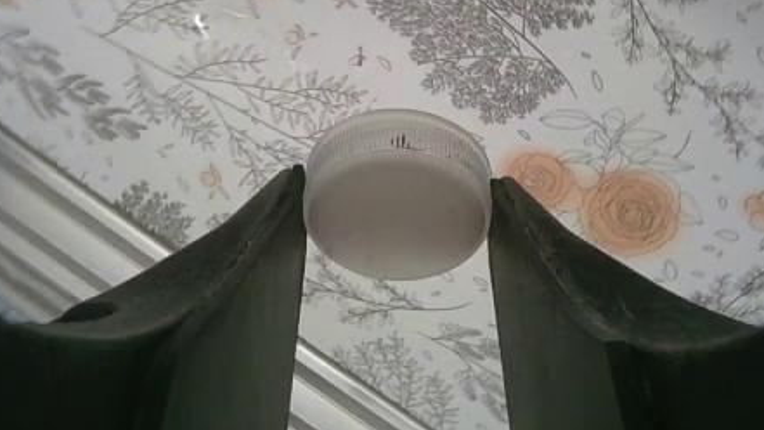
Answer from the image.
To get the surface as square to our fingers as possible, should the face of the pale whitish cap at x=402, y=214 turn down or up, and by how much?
turn it down by 18°
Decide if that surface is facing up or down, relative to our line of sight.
down
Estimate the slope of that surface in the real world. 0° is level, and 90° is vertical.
21°
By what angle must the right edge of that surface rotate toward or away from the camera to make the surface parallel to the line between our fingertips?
turn it toward the camera by 1°
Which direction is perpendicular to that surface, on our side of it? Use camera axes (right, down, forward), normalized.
[-0.01, 0.66, -0.75]
